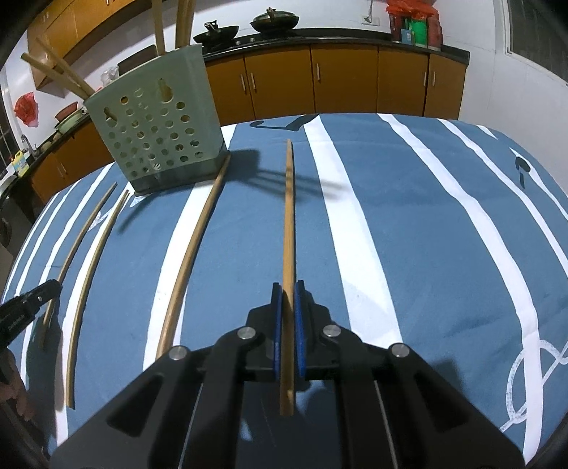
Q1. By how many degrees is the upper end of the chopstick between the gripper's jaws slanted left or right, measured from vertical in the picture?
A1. 0°.

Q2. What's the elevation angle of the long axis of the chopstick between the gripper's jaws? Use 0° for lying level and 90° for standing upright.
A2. 1°.

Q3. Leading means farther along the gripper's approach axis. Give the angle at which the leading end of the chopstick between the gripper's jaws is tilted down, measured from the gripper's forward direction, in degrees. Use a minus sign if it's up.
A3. -34

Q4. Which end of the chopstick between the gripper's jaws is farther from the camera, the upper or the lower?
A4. The upper end.

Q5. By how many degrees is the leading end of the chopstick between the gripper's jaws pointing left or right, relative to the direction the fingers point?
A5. 1° right.

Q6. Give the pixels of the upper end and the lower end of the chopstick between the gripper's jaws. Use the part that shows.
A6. [289, 139] and [287, 416]

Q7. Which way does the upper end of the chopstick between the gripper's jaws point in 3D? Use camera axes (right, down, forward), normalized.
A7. x=0.02, y=-0.75, z=0.66

